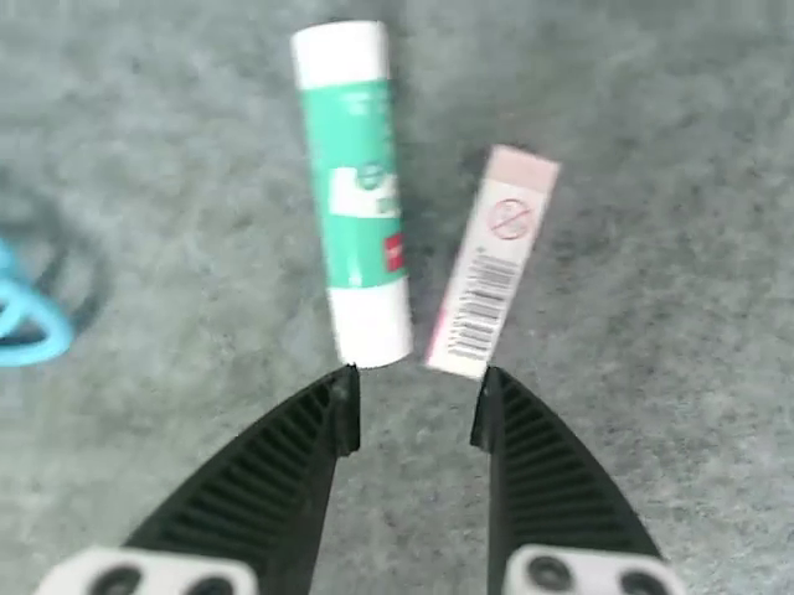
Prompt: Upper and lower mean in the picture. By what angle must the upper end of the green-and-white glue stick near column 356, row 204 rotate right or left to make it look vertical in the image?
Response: Turn it 7° right

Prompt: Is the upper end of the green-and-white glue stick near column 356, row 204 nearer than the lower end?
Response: Yes

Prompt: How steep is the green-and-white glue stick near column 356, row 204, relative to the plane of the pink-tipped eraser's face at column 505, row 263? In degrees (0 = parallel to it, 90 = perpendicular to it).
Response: 6°

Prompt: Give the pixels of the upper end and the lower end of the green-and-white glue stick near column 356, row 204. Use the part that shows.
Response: column 333, row 22 and column 376, row 367

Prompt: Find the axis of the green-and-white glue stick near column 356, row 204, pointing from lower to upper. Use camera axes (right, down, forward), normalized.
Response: [-0.10, -0.95, -0.30]

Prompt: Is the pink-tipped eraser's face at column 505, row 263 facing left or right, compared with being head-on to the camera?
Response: Right

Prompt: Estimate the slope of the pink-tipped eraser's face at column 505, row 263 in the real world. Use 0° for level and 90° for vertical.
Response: 9°

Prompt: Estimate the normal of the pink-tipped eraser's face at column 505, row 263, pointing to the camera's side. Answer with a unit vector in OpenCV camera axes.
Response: [0.07, 0.19, -0.98]

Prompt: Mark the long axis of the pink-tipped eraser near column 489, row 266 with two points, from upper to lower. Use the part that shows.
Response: column 526, row 152 and column 453, row 376

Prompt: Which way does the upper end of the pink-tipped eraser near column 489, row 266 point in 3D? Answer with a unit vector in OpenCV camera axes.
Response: [0.29, -0.94, -0.17]

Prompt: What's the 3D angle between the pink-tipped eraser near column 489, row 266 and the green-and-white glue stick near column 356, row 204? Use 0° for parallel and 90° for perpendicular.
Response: 23°

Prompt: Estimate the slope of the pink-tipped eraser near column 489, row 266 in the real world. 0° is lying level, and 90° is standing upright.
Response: 7°

